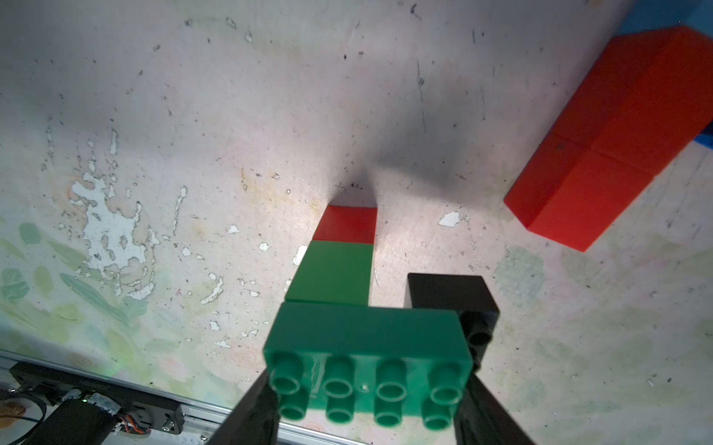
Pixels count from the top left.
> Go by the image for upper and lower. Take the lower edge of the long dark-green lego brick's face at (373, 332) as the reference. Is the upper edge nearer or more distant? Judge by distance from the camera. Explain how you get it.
Normal (right, down, forward): x=-0.01, y=-0.83, z=-0.55
Result: More distant
